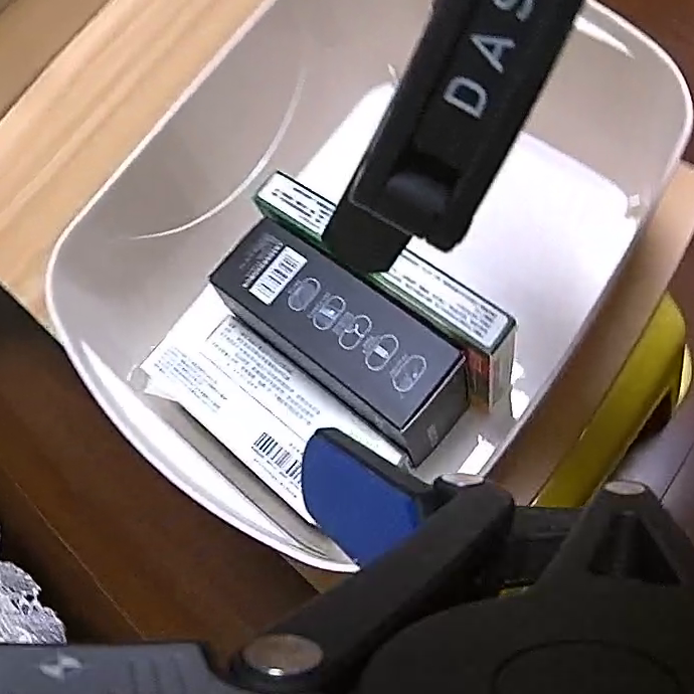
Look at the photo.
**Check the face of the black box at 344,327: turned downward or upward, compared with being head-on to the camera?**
Upward.

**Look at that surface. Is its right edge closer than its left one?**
Yes.

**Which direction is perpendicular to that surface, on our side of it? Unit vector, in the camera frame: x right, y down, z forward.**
[-0.21, -0.34, -0.92]

